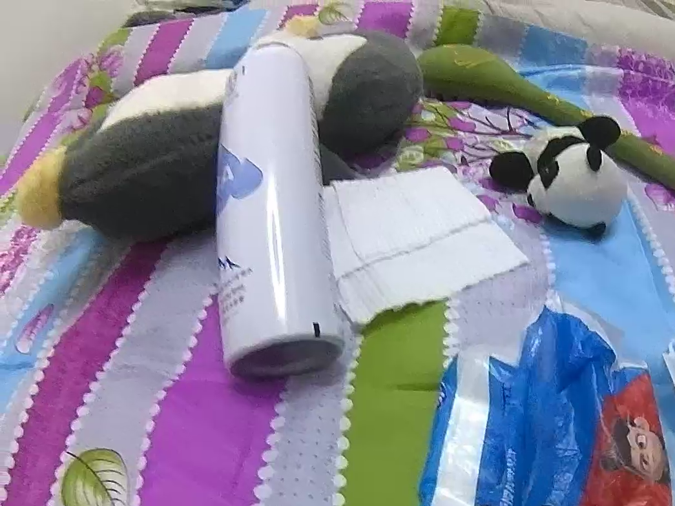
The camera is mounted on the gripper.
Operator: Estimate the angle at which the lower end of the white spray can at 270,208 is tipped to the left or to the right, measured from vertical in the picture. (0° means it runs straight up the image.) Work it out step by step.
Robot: Ends: lower 290,374; upper 270,43
Result: 3 degrees right
